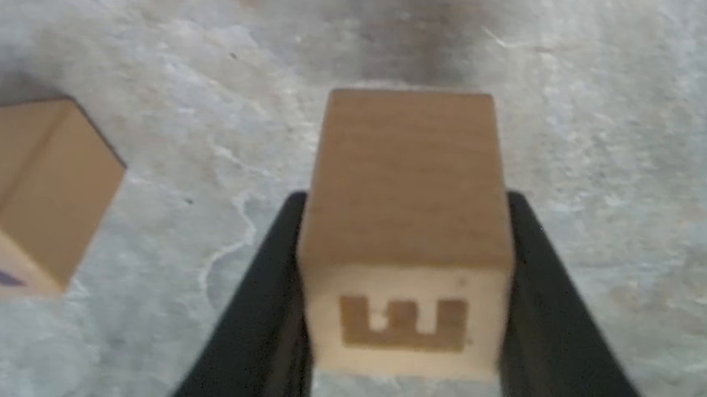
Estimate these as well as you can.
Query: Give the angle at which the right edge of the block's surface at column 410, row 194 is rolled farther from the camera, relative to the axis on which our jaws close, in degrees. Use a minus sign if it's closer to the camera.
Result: 0
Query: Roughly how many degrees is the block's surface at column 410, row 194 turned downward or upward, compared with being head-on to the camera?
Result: 29 degrees upward.
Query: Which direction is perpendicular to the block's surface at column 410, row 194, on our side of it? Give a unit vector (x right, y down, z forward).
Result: (-0.08, -0.48, -0.87)
